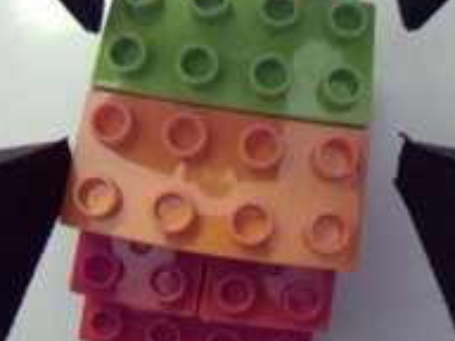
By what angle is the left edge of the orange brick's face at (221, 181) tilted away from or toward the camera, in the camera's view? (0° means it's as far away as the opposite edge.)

1° toward the camera.

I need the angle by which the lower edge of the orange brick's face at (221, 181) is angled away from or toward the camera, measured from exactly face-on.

8° toward the camera.

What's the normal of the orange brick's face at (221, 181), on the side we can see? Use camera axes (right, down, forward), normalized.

(0.03, -0.16, -0.99)

